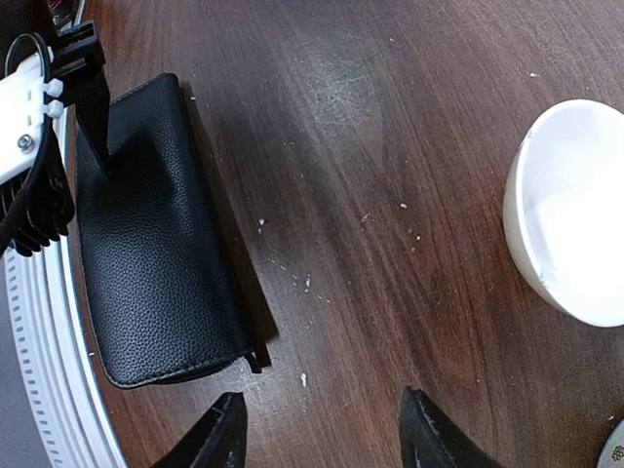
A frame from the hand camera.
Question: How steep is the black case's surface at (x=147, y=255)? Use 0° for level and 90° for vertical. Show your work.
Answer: Normal (right, down, forward): x=-0.05, y=-0.24, z=-0.97
Up: x=-0.18, y=-0.14, z=-0.97
Result: 9 degrees

